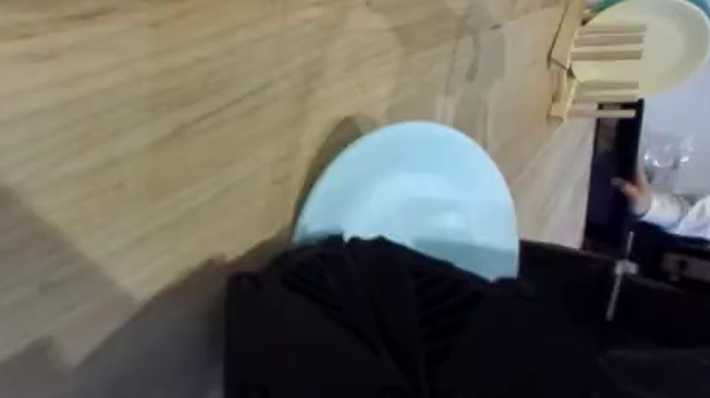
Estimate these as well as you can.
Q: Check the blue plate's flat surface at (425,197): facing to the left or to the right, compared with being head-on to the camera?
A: To the right.
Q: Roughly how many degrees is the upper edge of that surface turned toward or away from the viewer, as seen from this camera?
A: 14° toward the viewer.
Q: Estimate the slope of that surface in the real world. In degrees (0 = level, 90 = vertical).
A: 30°.
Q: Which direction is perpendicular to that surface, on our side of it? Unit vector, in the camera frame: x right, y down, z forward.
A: x=0.58, y=0.18, z=-0.80
